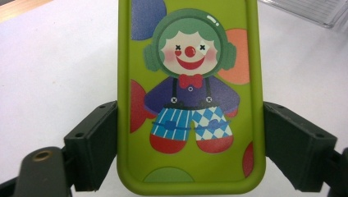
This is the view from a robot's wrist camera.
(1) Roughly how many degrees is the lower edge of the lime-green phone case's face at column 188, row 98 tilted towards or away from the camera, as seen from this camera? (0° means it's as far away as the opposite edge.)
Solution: 4 degrees towards the camera.
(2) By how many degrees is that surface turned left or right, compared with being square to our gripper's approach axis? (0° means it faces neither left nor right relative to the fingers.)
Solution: 0 degrees.
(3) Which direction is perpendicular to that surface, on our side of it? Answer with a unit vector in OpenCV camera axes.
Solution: x=0.01, y=-0.07, z=-1.00
